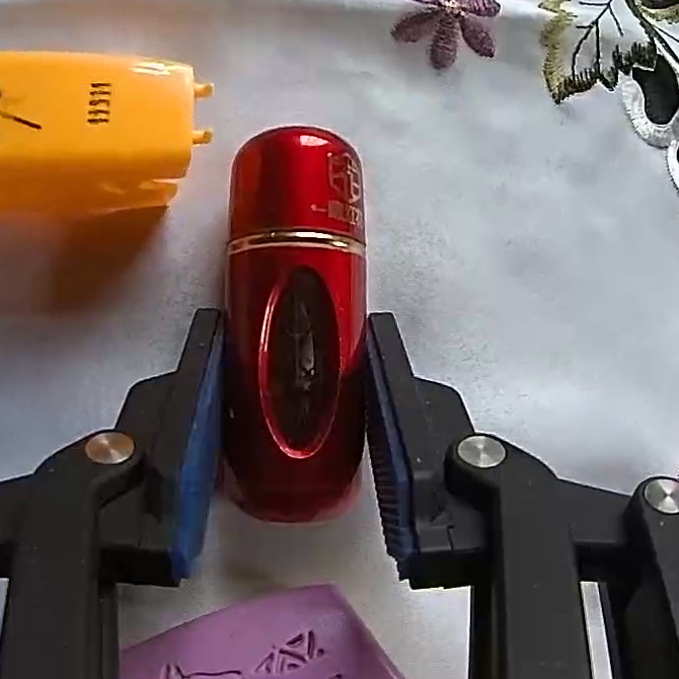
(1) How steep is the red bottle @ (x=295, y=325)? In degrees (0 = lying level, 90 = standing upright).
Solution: 5 degrees
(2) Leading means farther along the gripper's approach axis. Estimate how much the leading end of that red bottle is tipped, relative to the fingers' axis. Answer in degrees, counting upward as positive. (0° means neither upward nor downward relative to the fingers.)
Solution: 59
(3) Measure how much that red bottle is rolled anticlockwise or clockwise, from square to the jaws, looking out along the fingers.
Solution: 0 degrees
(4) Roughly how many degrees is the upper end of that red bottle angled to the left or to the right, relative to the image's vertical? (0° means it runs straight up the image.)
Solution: 0 degrees
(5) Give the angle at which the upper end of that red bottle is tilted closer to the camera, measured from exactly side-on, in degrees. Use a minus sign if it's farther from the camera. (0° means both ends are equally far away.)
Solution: -2
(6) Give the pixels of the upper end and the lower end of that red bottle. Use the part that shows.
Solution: (x=294, y=127) and (x=295, y=521)
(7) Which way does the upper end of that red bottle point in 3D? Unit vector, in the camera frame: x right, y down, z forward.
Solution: x=-0.01, y=-1.00, z=0.00
